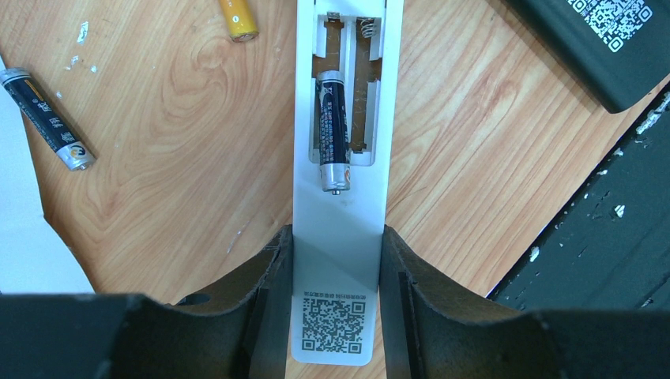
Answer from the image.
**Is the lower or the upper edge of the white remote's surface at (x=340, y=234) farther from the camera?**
The lower edge

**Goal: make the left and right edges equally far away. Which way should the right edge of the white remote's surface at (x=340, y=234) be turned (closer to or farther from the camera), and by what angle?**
Turn it 1 deg closer to the camera

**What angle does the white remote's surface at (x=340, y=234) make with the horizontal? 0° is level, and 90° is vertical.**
4 deg

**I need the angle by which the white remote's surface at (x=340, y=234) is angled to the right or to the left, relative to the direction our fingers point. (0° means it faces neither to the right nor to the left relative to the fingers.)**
1 deg to the right

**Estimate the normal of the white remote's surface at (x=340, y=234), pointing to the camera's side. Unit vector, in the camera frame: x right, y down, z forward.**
[0.00, 0.15, -0.99]

